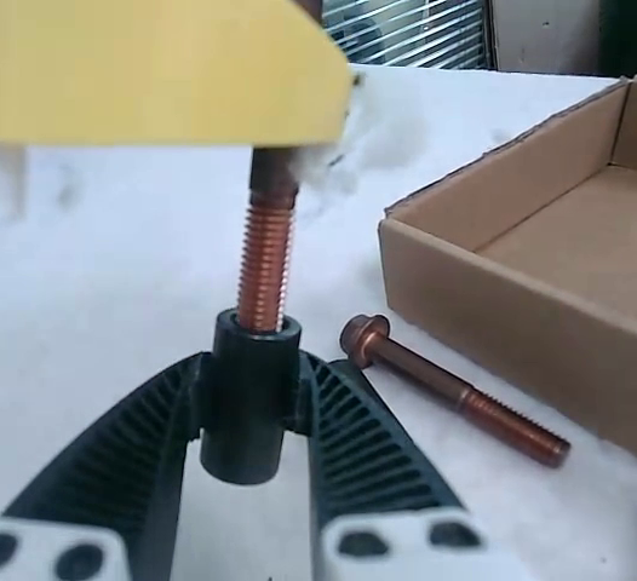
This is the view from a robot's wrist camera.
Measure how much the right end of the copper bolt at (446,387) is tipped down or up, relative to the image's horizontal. 31 degrees down
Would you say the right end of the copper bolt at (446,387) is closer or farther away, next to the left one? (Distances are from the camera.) closer
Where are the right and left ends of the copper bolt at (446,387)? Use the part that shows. (565,459) and (345,326)
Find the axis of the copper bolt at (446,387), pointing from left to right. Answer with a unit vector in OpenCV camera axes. x=0.71, y=0.41, z=-0.57
